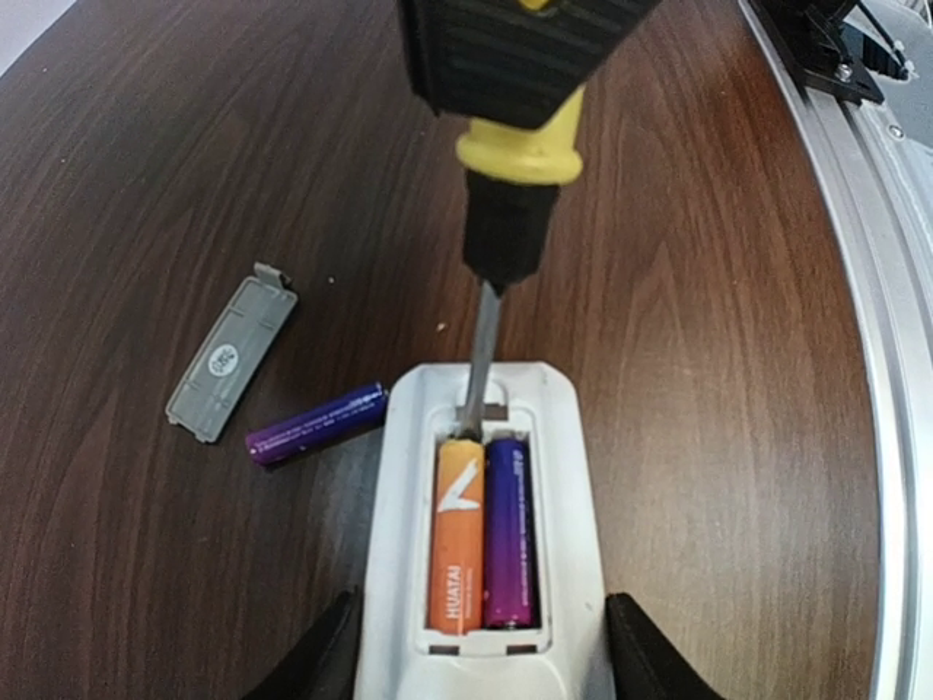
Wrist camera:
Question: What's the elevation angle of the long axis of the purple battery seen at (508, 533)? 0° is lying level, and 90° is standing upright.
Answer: 19°

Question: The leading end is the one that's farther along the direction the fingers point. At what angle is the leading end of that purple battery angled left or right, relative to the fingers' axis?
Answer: left by 1°

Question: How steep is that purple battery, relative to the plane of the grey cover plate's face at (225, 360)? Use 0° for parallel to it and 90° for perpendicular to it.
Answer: 19°

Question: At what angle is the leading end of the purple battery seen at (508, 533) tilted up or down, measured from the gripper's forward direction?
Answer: up by 23°

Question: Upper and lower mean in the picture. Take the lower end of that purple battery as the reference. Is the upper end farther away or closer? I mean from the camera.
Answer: farther away

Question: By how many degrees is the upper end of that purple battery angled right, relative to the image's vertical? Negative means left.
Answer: -2

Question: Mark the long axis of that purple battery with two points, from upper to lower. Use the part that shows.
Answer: (504, 439) and (511, 628)

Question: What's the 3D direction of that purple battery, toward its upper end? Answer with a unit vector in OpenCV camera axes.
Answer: (0.01, -0.72, 0.70)

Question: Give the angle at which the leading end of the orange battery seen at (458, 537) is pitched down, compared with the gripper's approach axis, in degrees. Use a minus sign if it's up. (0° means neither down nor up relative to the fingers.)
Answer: -25

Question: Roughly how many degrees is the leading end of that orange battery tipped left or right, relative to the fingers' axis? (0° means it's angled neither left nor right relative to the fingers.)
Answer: right by 1°

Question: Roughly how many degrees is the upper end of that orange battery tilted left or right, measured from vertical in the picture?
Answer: right by 2°

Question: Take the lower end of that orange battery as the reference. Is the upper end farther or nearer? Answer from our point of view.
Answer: farther

